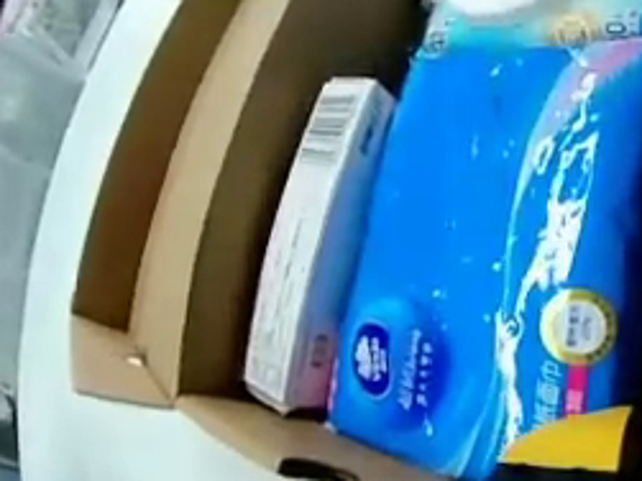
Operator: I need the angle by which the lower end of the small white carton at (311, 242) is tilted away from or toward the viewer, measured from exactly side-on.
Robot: toward by 6°
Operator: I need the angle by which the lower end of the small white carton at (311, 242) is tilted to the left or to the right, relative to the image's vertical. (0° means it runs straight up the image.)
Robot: left by 13°
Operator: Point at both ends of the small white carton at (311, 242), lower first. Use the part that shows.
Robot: (282, 412) and (361, 76)
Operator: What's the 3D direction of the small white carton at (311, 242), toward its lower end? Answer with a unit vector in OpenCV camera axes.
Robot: (-0.26, 0.96, -0.11)
